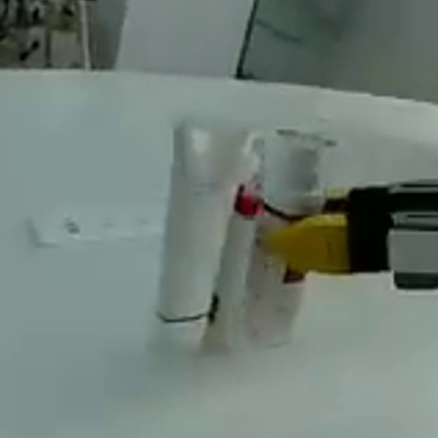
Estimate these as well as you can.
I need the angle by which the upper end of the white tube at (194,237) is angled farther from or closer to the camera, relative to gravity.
2° farther from the camera
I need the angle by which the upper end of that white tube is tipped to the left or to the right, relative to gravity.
1° to the left
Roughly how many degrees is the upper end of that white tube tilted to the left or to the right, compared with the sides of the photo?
11° to the right
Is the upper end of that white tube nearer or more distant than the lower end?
nearer
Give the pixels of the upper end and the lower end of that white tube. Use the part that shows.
(216,125) and (174,349)
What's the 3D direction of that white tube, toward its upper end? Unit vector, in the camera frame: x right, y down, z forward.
[0.19, -0.89, -0.41]
